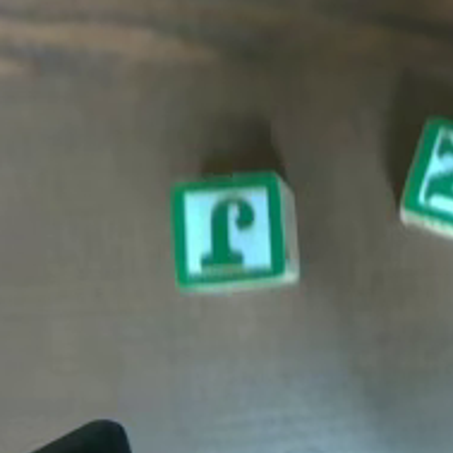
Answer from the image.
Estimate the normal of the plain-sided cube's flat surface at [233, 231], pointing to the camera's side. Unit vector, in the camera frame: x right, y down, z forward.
(-0.21, -0.08, -0.97)
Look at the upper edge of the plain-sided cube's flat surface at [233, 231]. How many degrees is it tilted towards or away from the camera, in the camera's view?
5° away
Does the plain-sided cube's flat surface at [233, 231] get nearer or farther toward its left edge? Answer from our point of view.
Farther
